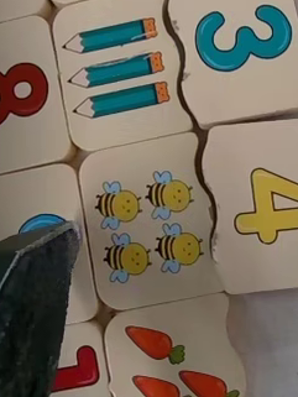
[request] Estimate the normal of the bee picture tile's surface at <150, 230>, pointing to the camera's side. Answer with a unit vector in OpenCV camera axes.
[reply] [-0.17, -0.11, -0.98]
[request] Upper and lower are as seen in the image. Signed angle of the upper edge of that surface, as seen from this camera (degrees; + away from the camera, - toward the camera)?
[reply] 2
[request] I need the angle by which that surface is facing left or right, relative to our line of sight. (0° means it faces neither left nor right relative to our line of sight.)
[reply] 10 degrees left.
